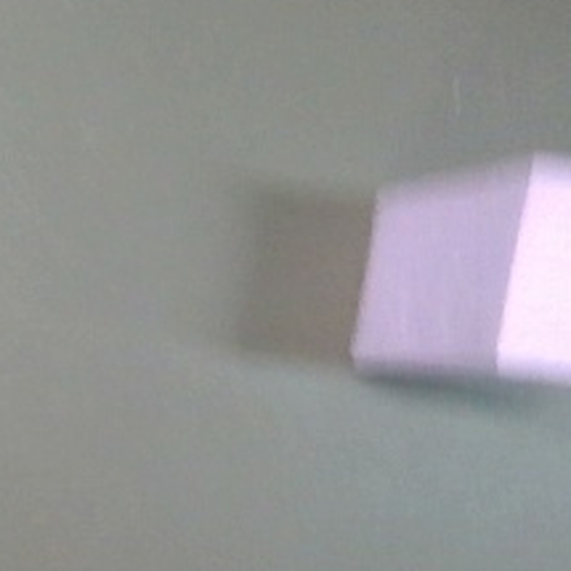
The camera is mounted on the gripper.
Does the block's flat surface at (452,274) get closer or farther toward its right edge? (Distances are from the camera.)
closer

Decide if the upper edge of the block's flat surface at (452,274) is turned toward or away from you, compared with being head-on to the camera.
away from me

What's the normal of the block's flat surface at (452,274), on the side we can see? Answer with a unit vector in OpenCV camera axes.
[-0.87, -0.12, -0.48]

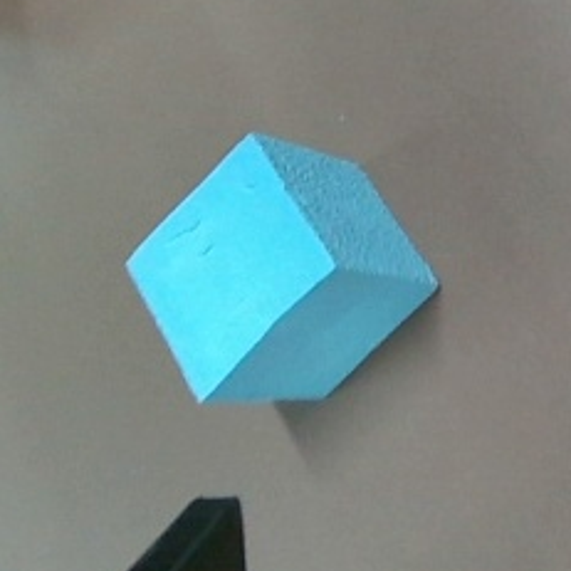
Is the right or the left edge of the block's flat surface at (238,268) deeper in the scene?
the left edge

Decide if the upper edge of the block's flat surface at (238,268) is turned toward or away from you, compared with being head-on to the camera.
away from me

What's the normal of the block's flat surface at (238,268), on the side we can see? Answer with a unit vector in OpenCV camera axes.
[-0.62, -0.11, -0.77]

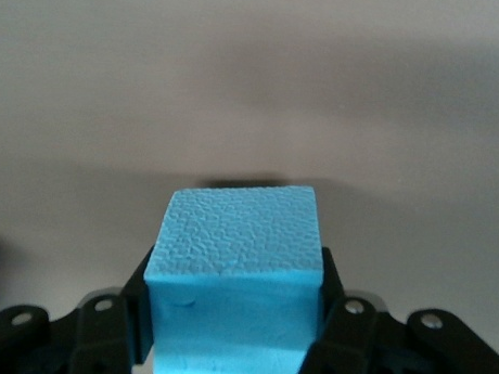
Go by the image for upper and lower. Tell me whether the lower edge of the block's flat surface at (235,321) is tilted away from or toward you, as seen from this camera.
away from me

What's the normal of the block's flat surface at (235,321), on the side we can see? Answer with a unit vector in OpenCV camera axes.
[-0.04, 0.37, -0.93]

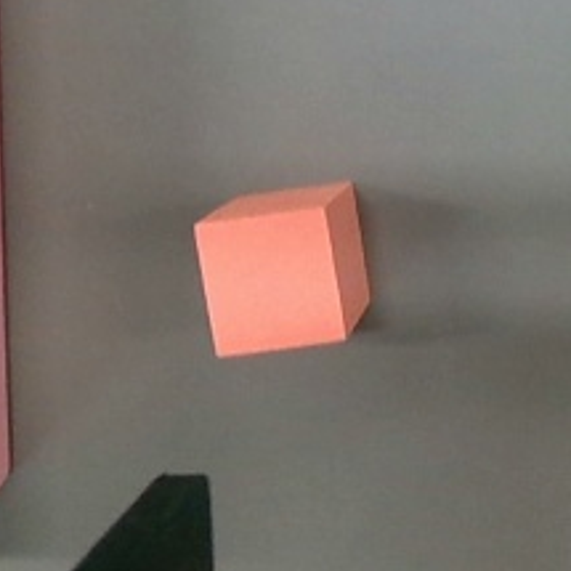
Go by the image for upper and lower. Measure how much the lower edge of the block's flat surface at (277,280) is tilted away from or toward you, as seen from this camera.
15 deg away from me

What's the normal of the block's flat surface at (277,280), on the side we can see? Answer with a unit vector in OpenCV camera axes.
[-0.22, 0.25, -0.94]

